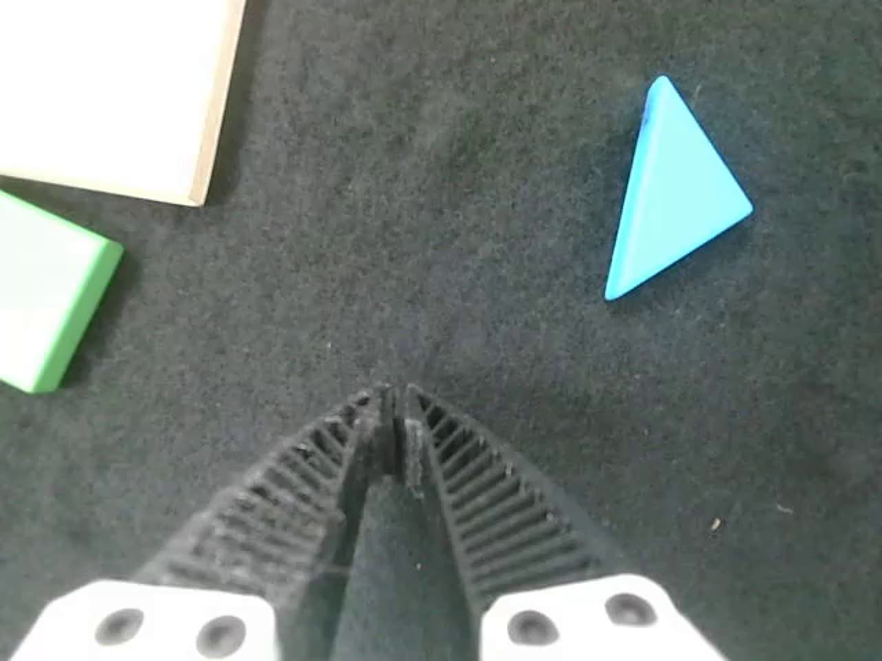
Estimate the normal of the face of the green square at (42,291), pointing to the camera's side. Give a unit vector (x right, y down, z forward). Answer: [0.03, -0.05, -1.00]
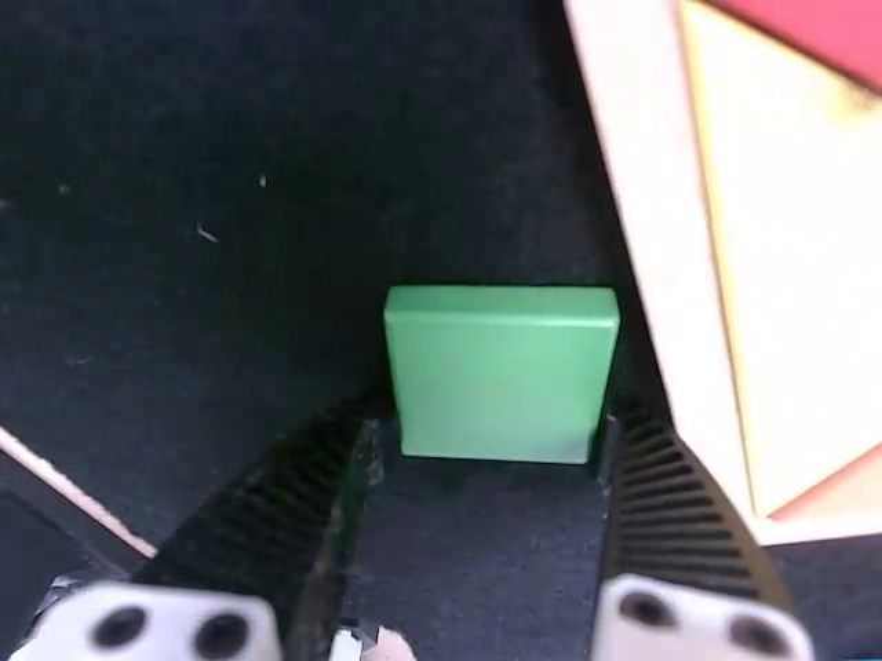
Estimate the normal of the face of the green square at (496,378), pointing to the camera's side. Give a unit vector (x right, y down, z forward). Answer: [-0.09, 0.66, -0.74]
